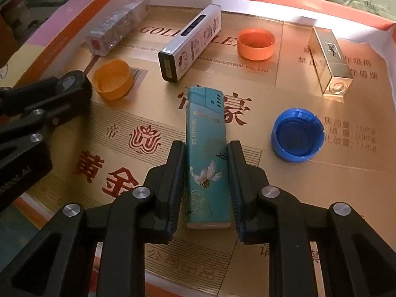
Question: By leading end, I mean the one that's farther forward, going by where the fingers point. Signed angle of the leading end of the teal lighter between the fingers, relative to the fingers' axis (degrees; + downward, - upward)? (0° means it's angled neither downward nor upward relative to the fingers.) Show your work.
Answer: Ends: upper 204,86; lower 209,228
Axis, lower to upper (right, down, forward): [-0.01, -0.91, 0.42]
Fingers: [0.04, -0.50, 0.87]
Result: -35

